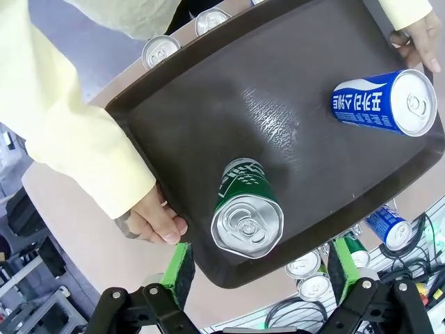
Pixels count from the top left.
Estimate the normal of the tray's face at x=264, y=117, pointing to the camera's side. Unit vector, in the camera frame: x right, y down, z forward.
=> x=-0.07, y=0.25, z=-0.97
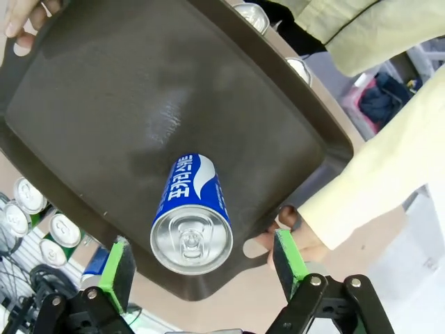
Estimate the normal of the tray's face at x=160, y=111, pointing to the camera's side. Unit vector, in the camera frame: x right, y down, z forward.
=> x=0.11, y=0.30, z=-0.95
